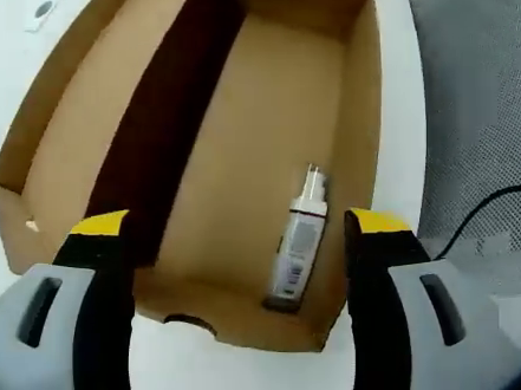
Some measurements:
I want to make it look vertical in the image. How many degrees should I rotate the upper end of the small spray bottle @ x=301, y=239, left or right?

turn it 16 degrees left

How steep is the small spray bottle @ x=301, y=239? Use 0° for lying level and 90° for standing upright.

2 degrees

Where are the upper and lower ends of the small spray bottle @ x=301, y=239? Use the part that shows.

x=319, y=165 and x=277, y=310

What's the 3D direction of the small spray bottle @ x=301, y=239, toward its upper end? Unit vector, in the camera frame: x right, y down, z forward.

(0.27, -0.95, 0.12)

